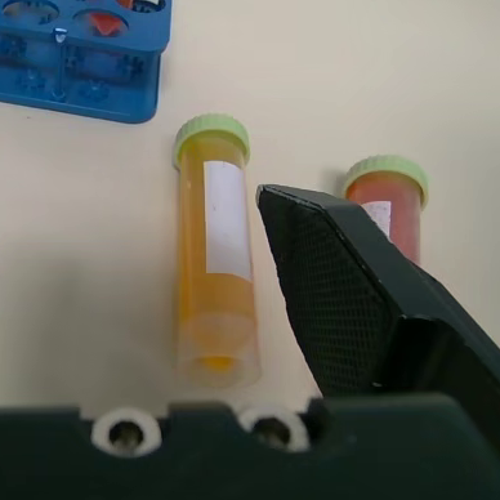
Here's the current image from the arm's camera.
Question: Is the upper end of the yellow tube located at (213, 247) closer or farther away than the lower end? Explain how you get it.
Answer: Ends: upper (208, 115); lower (217, 386)
Axis, lower to upper (right, down, forward): [-0.06, -0.86, 0.51]
Result: Farther away

